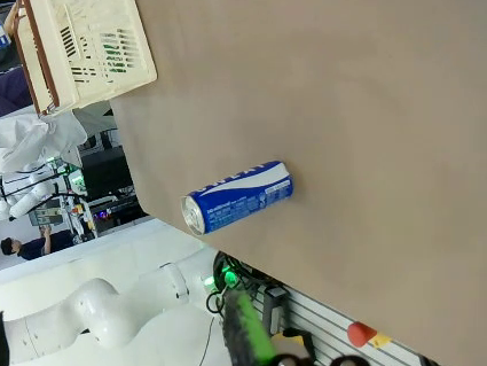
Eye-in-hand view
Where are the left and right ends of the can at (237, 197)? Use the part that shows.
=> (185, 220) and (289, 173)
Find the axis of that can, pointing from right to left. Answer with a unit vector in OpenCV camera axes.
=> x=-0.81, y=0.35, z=-0.48
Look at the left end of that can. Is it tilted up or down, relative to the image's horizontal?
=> Down.
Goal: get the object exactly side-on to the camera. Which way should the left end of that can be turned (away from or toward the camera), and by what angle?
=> Turn it 27° away from the camera.
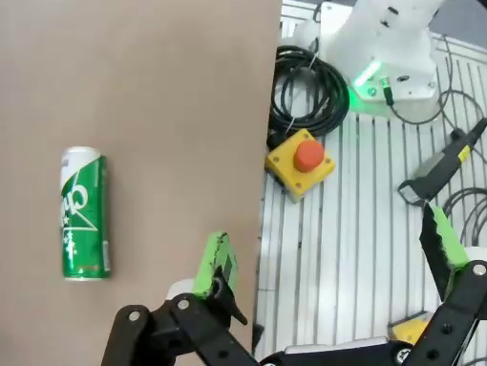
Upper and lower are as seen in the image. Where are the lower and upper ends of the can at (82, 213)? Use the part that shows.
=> (85, 280) and (85, 146)
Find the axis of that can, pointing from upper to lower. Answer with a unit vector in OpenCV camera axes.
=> x=0.08, y=0.97, z=-0.21
